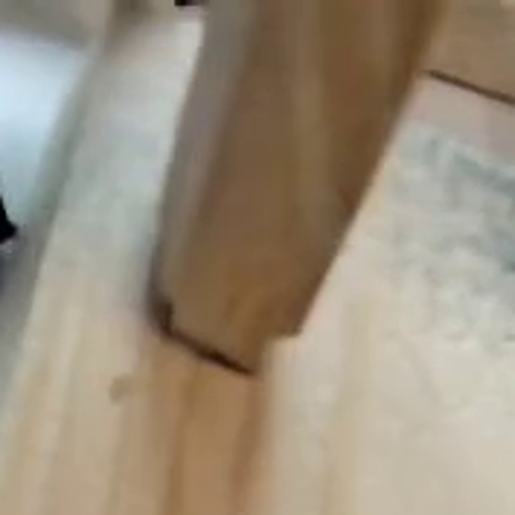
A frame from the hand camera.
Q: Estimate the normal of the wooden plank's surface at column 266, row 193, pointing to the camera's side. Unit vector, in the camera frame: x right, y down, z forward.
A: (0.02, 0.48, -0.88)
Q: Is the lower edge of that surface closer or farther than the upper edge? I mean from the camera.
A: Farther
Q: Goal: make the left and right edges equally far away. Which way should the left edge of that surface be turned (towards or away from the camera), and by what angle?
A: Turn it 1 deg away from the camera
